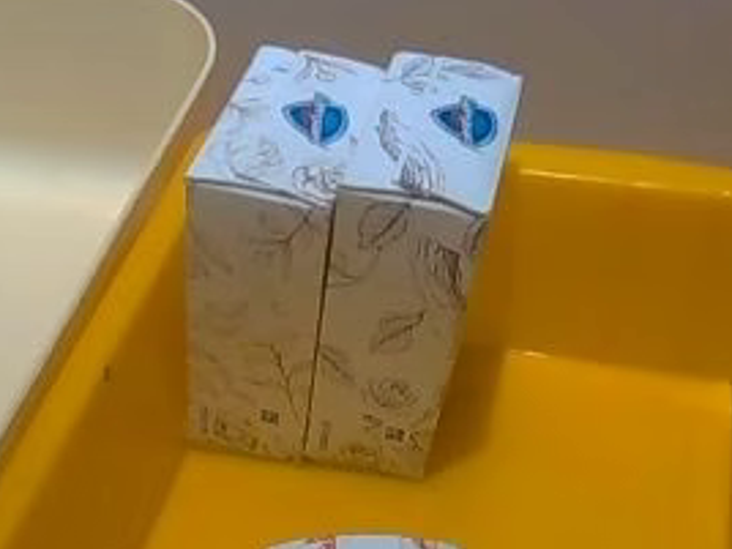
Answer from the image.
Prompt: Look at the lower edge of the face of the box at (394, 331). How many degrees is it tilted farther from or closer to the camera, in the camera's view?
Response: 42° farther from the camera

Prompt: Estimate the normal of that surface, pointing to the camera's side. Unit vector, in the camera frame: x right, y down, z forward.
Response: x=-0.18, y=0.63, z=-0.76

